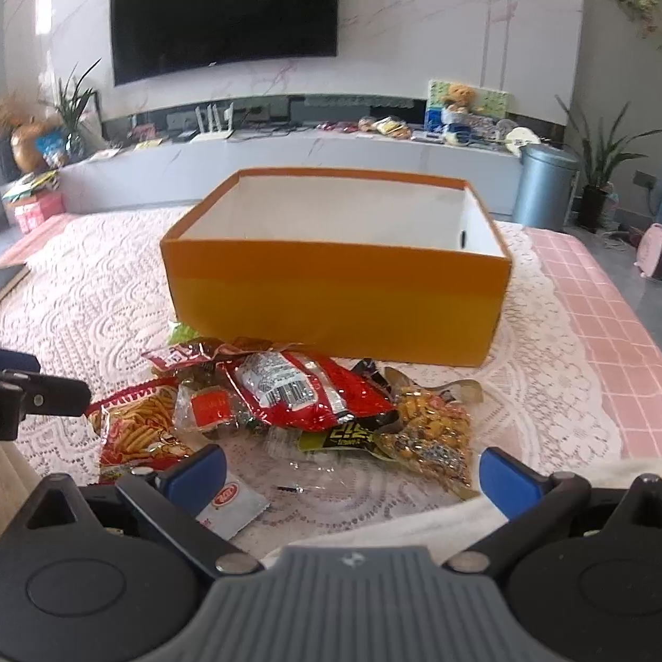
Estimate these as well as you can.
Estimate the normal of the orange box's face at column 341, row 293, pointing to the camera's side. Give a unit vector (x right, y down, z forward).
(-0.12, 0.62, -0.77)
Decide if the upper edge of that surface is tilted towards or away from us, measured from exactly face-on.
towards us
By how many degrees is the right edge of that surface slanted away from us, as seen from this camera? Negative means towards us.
-7
